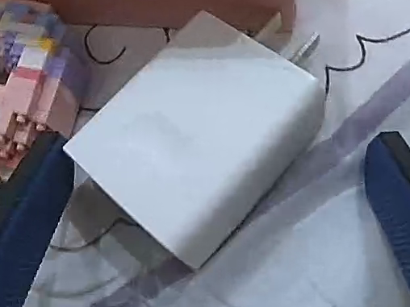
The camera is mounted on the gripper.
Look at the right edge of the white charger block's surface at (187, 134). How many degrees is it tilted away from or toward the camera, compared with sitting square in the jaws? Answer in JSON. {"direction": "toward", "degrees": 7}
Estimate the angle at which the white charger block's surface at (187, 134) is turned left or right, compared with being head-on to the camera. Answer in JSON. {"direction": "left", "degrees": 10}
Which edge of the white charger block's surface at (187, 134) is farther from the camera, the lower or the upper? upper
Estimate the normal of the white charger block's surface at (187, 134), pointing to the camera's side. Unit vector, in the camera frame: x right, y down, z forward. x=-0.13, y=-0.33, z=-0.93
